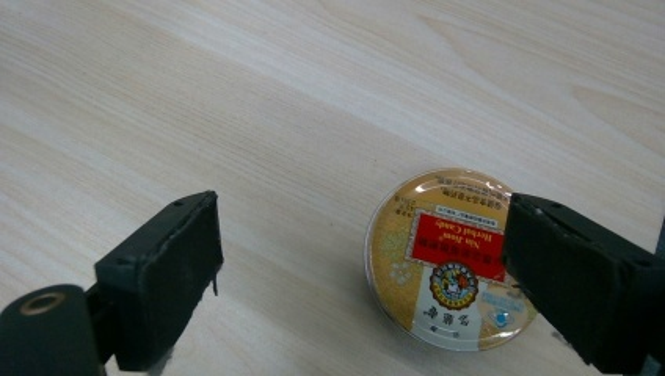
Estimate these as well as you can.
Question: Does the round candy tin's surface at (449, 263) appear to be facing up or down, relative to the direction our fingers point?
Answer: Up

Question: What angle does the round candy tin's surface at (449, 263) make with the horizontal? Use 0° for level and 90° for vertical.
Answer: 1°

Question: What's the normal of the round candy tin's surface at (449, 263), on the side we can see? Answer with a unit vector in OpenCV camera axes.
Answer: (0.01, -0.23, -0.97)

